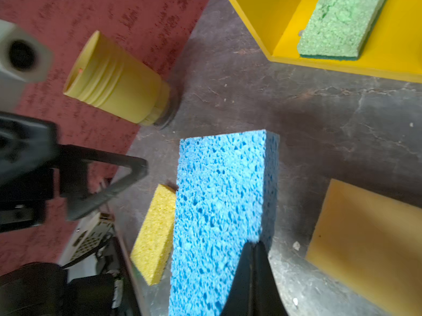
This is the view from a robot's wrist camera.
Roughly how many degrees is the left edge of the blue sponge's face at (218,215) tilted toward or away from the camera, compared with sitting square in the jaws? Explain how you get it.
Normal (right, down, forward): (-0.75, -0.11, -0.65)
Line between the fingertips: (0.98, 0.00, -0.20)
Result: 37 degrees away.
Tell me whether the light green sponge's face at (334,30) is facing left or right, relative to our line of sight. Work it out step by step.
Normal (right, down, forward): (-0.73, -0.26, -0.63)
Result: Left.
